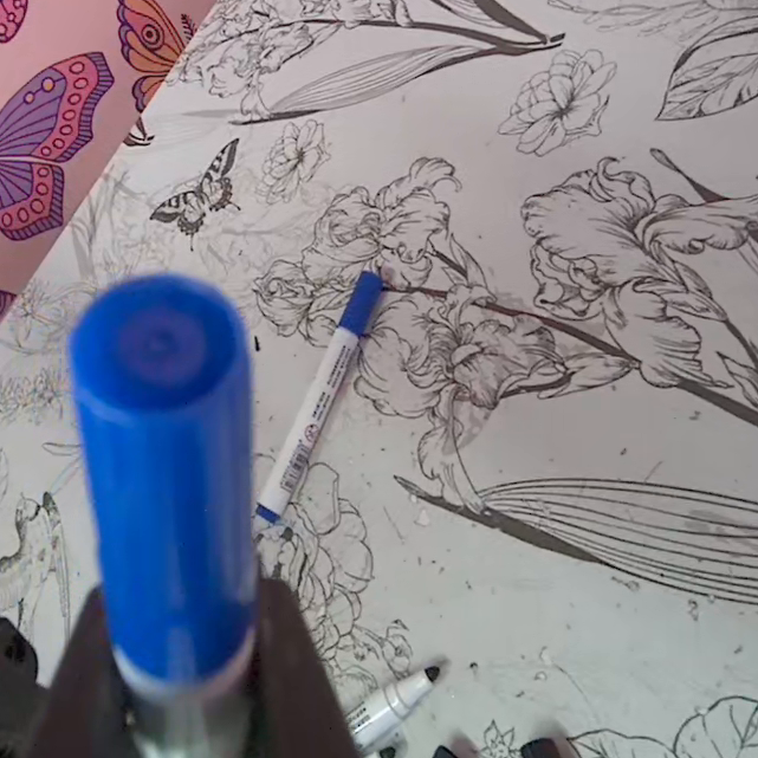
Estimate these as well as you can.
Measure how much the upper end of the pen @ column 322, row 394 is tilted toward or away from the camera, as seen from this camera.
6° away from the camera
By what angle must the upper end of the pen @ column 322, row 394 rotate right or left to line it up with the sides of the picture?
turn it 24° left
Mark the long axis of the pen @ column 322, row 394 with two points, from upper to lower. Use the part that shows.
column 375, row 272 and column 266, row 522
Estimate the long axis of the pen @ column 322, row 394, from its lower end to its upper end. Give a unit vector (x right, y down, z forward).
x=0.42, y=-0.89, z=0.15
